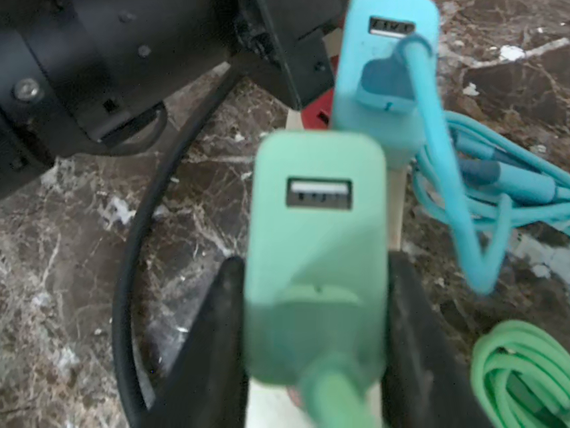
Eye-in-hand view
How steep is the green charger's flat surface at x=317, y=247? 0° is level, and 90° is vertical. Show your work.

Normal (right, down, forward): x=-0.05, y=0.05, z=-1.00
Up: x=-0.24, y=-0.01, z=-0.97
Result: 11°.

